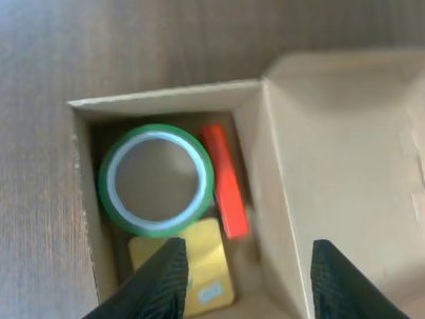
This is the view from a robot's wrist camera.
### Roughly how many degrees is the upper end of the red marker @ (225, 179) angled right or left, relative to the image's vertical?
12 degrees left

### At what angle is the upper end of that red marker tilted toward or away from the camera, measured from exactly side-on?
3 degrees away

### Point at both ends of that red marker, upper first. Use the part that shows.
(213, 124) and (237, 237)

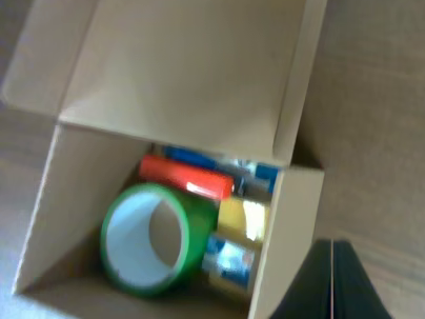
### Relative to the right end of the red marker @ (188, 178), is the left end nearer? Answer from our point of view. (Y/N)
N

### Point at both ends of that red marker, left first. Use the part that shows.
(140, 163) and (232, 191)

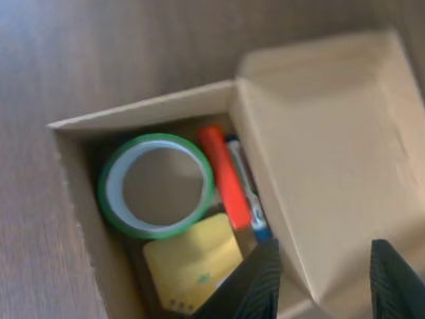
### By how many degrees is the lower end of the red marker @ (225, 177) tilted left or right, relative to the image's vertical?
21 degrees right

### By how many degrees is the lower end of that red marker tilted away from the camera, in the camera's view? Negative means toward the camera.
-8

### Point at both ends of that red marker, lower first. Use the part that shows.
(244, 228) and (206, 127)

